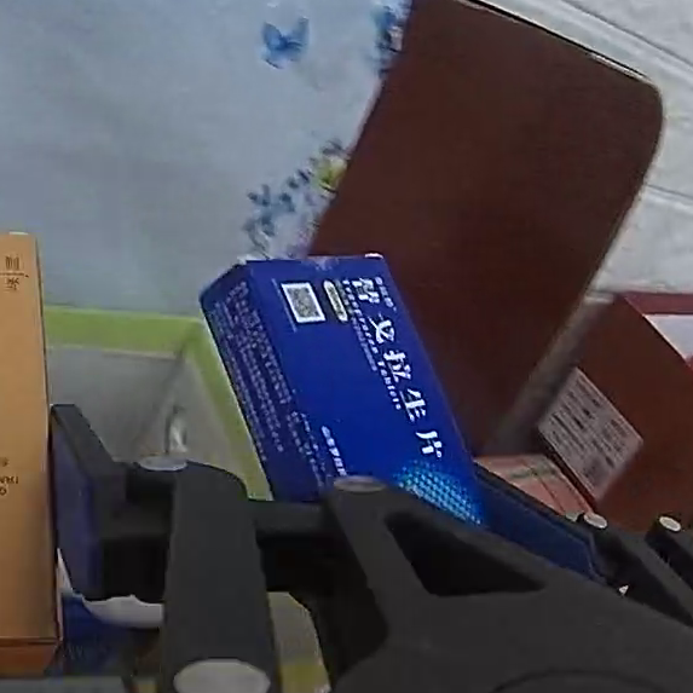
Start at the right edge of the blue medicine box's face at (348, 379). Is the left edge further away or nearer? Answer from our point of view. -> Nearer.
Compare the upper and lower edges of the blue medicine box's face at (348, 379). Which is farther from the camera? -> The upper edge.
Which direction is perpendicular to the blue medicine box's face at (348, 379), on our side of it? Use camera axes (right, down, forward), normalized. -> (0.52, -0.47, -0.72)
